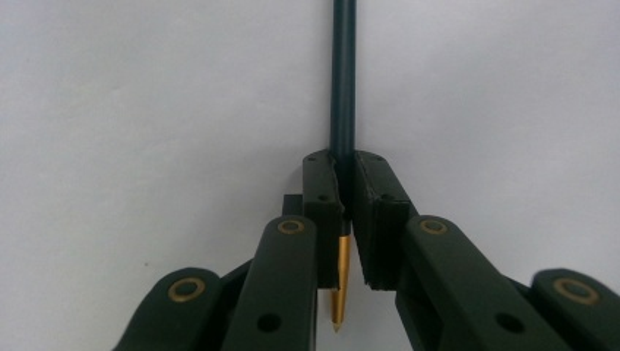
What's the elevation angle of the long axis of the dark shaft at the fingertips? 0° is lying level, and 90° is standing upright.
3°
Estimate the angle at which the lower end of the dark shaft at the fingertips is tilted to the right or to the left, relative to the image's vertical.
0°
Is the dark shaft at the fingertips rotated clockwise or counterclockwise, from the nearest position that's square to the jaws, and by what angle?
CCW by 1°
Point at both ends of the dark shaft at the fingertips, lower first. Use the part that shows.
[345, 218] and [343, 0]
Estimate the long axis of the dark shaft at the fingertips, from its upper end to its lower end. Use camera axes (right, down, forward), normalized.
(0.03, 0.98, 0.17)
